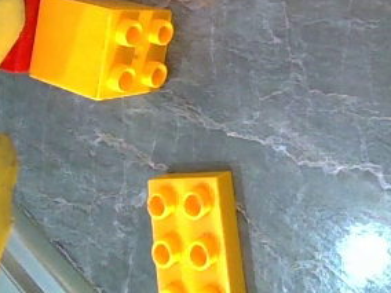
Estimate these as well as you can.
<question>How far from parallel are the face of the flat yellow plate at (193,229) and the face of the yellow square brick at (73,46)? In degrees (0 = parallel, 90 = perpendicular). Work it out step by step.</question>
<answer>Normal (right, down, forward): [-0.58, 0.18, -0.80]
Other normal: [-0.60, 0.17, -0.78]
Result: 2 degrees</answer>
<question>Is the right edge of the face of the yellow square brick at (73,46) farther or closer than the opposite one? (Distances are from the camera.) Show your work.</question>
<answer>Normal (right, down, forward): [-0.60, 0.17, -0.78]
Result: Closer</answer>
